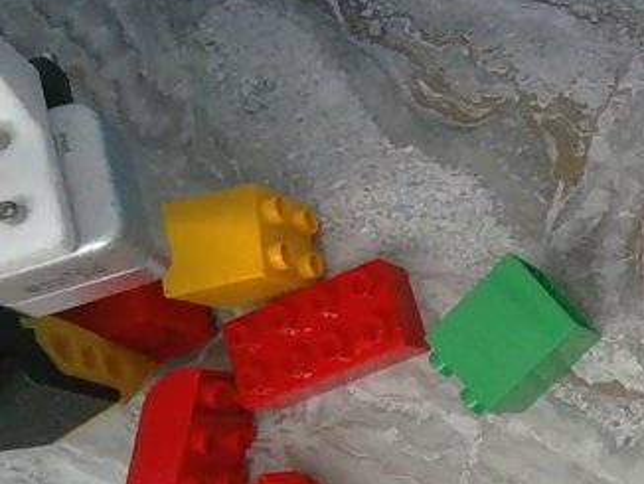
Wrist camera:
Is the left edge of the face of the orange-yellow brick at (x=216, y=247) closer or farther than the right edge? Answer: farther
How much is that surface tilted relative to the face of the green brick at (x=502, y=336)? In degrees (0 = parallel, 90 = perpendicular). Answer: 1 degree
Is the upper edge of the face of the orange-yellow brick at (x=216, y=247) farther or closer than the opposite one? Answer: farther
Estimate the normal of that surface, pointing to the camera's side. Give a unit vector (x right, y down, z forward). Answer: [-0.54, -0.19, -0.82]
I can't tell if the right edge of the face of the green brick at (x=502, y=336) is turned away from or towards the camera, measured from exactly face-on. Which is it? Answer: towards the camera
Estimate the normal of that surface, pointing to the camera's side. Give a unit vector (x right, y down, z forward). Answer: [-0.53, -0.22, -0.82]
